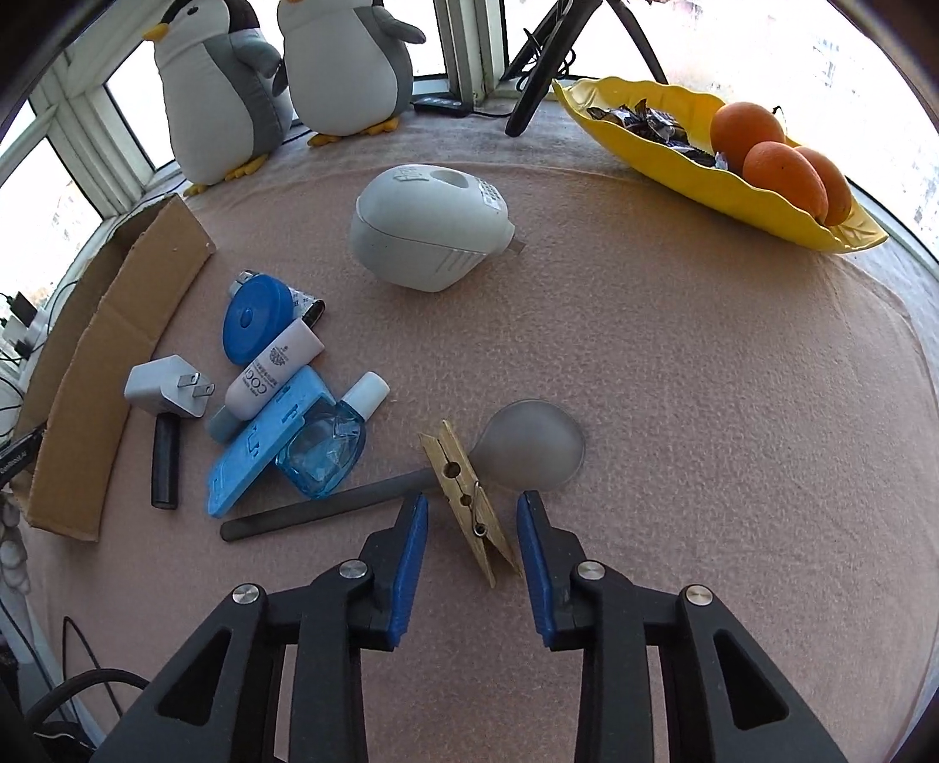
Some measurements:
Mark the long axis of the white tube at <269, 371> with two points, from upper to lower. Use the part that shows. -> <311, 329> and <231, 415>
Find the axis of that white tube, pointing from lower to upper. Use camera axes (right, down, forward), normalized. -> (0.68, -0.69, 0.23)
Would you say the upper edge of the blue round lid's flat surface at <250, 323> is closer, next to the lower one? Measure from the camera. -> no
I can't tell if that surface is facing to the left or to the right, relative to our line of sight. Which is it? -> left
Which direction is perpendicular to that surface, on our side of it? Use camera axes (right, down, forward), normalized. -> (-0.24, -0.12, -0.96)
